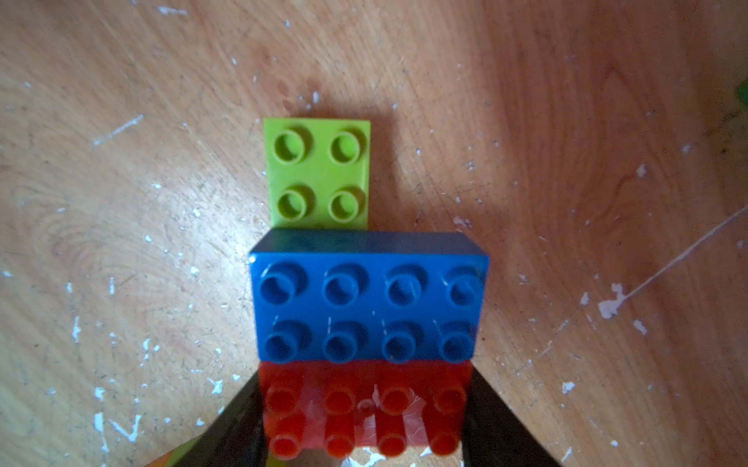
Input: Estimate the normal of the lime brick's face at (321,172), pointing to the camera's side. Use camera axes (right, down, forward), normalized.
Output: (0.05, 0.31, -0.95)
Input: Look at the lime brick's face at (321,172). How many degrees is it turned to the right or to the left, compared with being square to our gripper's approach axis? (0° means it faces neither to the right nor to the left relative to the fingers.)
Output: 2 degrees to the right
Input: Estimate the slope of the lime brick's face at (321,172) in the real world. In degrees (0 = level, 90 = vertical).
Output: 2 degrees
